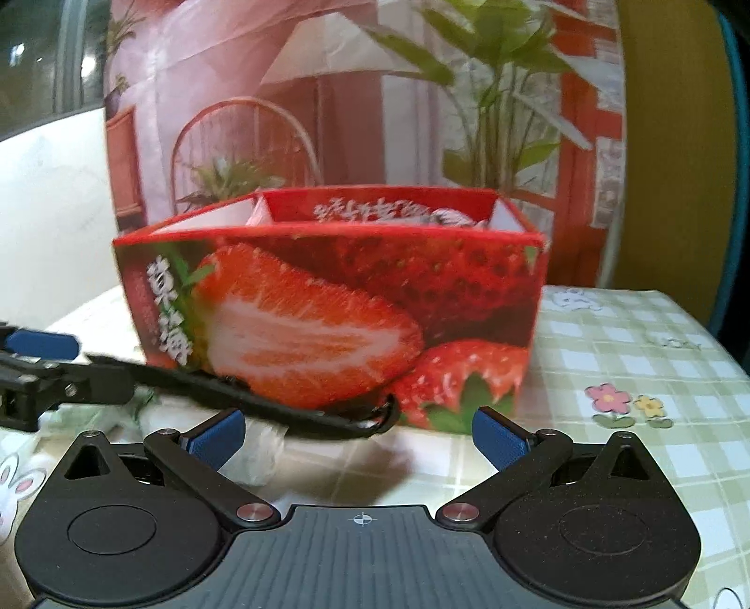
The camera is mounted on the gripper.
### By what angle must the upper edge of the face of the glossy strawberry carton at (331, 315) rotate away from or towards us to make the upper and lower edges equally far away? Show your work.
Normal (right, down, forward): (-0.25, 0.40, -0.88)
Result: turn it away from us by 27 deg

